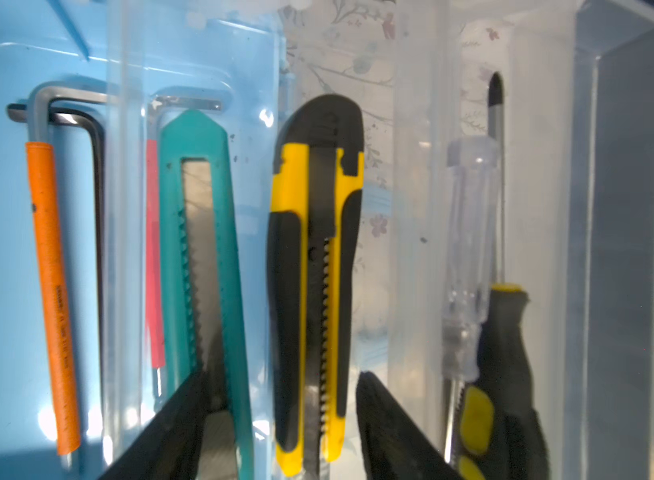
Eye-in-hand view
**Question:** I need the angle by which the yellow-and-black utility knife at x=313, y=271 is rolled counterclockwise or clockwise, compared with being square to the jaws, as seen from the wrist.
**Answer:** 2 deg CW.

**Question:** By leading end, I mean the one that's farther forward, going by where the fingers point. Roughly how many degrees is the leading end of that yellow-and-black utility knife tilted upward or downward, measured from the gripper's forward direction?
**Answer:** 66 deg up.

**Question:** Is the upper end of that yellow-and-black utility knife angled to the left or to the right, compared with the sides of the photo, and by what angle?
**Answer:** 2 deg right.

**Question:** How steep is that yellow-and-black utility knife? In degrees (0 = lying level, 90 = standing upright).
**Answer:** 3 deg.

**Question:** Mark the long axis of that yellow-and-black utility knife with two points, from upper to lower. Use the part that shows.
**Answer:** x=319, y=94 and x=304, y=479

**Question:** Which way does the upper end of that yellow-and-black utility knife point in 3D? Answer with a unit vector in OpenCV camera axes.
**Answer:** [0.04, -1.00, -0.06]

